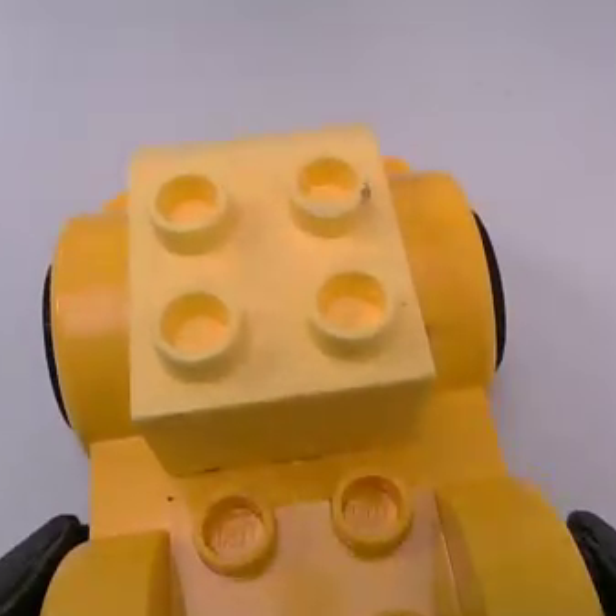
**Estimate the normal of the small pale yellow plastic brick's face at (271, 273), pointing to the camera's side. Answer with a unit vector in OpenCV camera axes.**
(-0.02, -0.50, -0.87)

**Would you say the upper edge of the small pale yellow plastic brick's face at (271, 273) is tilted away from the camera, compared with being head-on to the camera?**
yes

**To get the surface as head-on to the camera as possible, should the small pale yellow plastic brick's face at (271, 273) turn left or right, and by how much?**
turn it right by 4°

